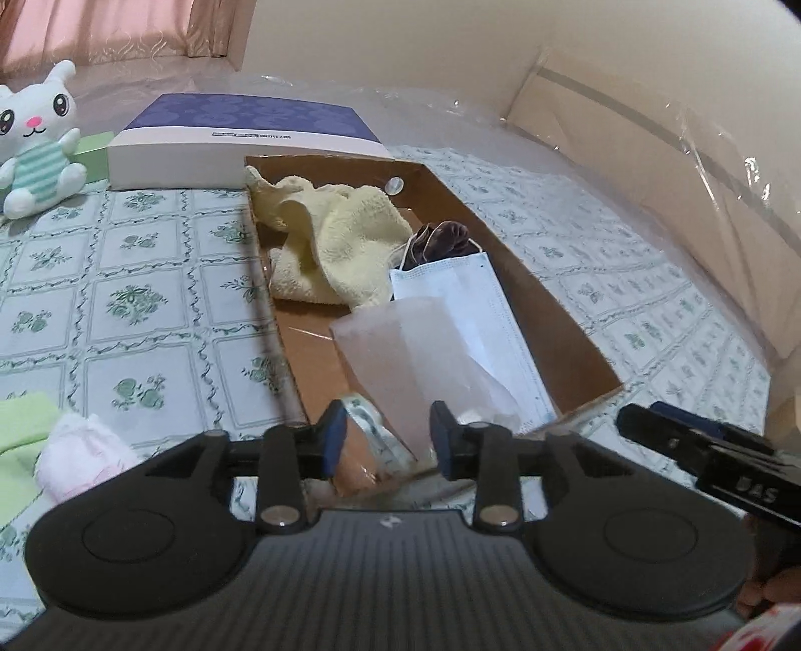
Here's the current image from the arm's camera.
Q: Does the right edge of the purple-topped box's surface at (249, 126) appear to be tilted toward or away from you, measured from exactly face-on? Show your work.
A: Normal (right, down, forward): (0.29, -0.68, -0.67)
Result: Away
